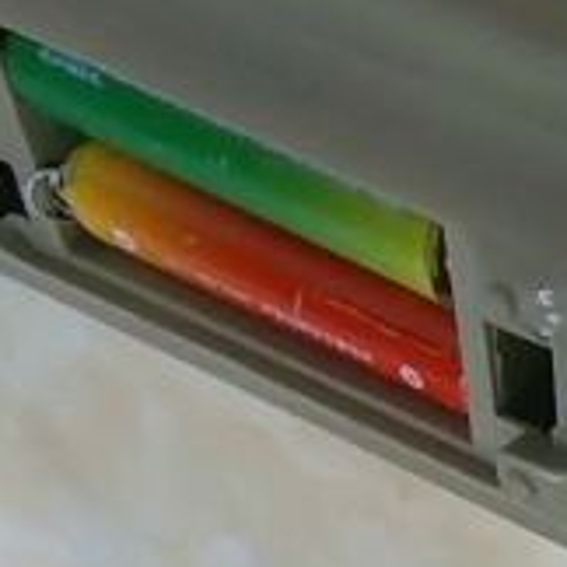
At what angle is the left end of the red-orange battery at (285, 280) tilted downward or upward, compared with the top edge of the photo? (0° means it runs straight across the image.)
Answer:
26 degrees upward.
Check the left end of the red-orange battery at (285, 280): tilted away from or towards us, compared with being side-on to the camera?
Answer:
Away from us.
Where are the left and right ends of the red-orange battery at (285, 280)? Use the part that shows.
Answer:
(61, 172) and (481, 374)
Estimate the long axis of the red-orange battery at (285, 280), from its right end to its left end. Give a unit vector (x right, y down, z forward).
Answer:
[-0.70, -0.32, 0.64]
